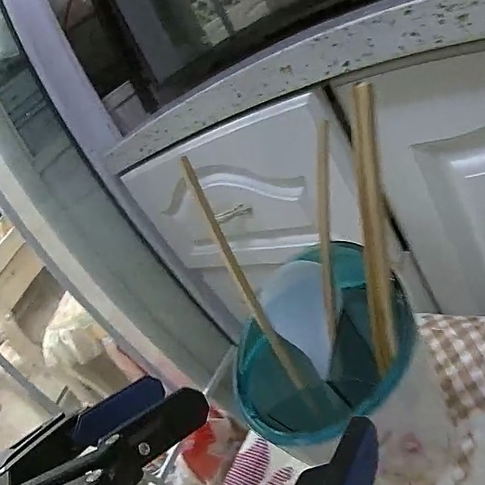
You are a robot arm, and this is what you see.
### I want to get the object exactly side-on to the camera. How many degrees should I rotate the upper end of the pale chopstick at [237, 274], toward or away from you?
turn it away from me by 5°

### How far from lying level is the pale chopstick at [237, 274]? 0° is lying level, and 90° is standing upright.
67°

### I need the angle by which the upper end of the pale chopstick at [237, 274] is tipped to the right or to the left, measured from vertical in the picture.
left by 27°

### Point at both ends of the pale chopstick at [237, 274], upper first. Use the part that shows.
[182, 156] and [303, 389]

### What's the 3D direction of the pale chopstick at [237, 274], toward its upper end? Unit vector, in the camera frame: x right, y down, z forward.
[-0.46, -0.89, -0.02]

